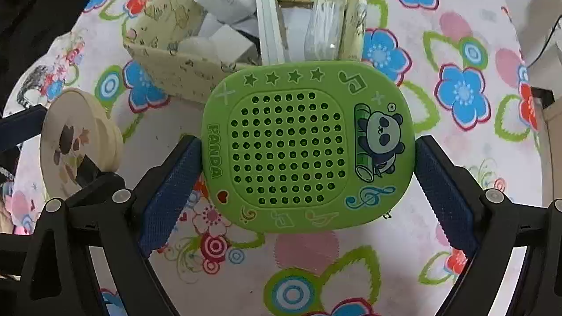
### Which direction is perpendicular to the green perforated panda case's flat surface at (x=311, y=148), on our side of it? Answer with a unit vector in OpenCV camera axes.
(-0.13, 0.06, -0.99)

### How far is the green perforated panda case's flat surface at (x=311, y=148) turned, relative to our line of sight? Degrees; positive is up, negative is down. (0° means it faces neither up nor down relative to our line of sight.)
-2

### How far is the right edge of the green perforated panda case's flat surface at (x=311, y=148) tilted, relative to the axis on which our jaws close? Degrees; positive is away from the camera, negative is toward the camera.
-2

